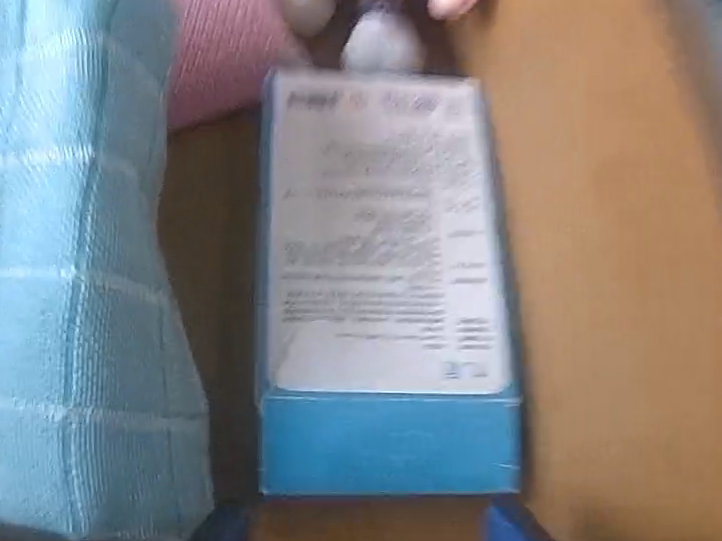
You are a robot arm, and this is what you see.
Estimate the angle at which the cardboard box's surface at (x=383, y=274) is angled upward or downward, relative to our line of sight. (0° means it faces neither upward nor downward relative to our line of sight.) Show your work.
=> Normal (right, down, forward): [0.14, -0.40, -0.91]
Result: up by 23 deg
